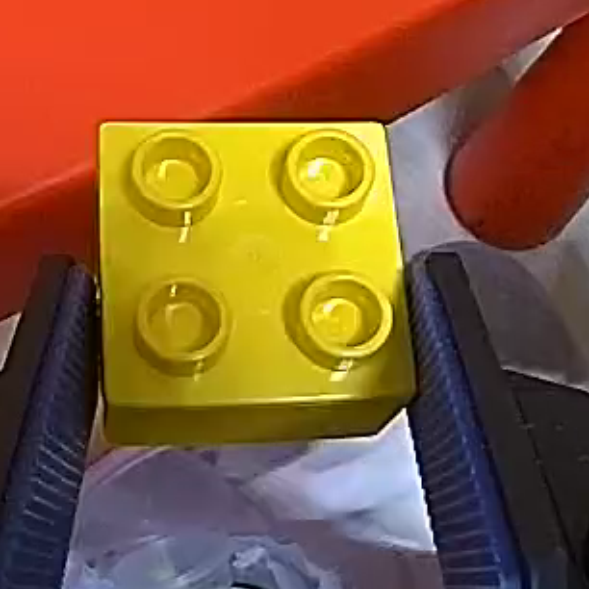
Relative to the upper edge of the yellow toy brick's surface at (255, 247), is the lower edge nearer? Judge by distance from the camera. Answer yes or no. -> yes
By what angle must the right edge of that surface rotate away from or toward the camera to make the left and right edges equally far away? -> turn it toward the camera by 6°
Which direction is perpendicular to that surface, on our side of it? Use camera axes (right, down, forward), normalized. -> x=0.13, y=-0.31, z=-0.94
